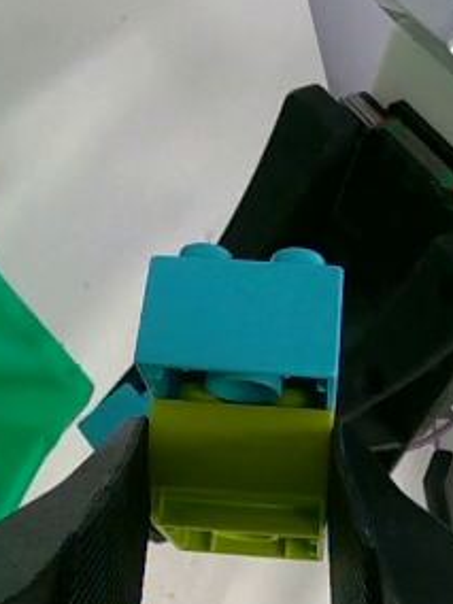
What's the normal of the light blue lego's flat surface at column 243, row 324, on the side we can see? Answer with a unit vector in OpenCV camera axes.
x=-0.07, y=-0.39, z=-0.92
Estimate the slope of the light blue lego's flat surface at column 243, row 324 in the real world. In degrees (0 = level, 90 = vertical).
68°
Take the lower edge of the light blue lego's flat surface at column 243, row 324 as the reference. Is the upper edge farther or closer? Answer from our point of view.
farther
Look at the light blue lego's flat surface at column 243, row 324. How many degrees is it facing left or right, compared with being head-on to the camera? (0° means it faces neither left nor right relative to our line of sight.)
left by 3°
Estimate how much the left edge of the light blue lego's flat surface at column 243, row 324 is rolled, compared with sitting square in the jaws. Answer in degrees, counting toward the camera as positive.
-1
